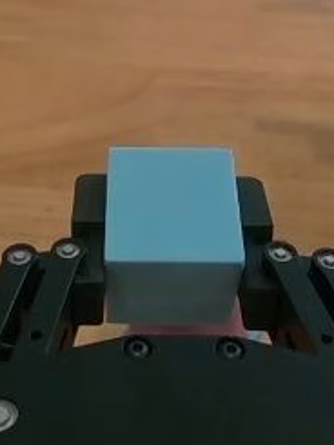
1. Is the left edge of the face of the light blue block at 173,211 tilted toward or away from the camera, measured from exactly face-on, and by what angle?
Toward the camera by 5 degrees.
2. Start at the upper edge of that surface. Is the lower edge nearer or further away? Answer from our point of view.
Nearer.
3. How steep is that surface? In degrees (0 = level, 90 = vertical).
5 degrees.
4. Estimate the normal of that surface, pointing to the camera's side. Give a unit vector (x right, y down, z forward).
(0.07, -0.53, -0.85)
